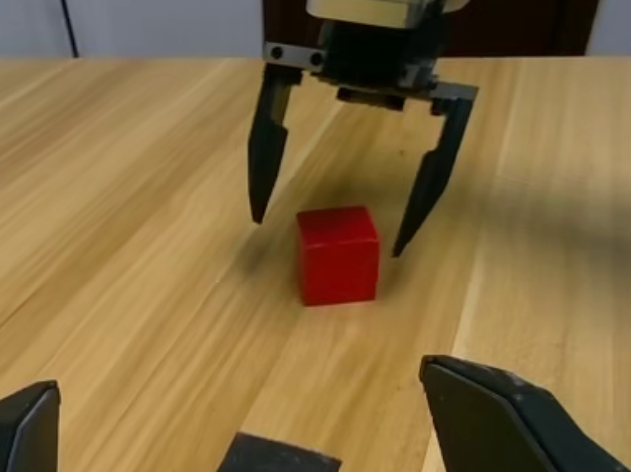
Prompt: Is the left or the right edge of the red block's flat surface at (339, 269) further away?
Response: right

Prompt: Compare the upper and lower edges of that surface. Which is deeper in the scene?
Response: lower

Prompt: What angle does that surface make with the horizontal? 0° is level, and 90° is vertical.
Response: 84°

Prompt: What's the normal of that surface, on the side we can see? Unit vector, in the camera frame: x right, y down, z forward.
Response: (0.17, 0.41, -0.89)

